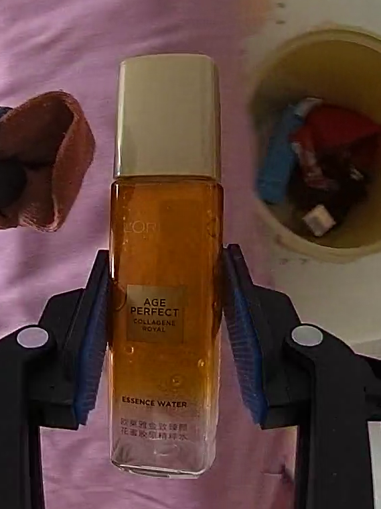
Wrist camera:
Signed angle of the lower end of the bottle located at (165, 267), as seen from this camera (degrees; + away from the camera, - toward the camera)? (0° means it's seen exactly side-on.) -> 3
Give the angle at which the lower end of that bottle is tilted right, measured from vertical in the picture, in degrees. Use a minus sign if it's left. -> 0
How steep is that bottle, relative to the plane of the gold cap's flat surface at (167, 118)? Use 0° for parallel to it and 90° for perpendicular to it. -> 2 degrees
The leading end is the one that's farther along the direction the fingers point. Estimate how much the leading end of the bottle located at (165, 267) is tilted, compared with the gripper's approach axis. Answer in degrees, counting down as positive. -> -62
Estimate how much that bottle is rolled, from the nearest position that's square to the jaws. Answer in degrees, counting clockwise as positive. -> 0
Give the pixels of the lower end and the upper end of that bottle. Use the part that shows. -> (166, 476) and (164, 54)
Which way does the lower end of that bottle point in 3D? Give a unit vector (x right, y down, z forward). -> (0.01, 1.00, 0.01)
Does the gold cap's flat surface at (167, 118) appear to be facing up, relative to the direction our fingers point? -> yes
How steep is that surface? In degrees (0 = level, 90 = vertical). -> 7 degrees
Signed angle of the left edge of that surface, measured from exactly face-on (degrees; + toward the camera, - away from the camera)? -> -6
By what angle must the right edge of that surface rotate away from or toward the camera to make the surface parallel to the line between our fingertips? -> turn it away from the camera by 6 degrees
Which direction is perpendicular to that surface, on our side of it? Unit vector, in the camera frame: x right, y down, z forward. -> (-0.04, 0.04, -1.00)
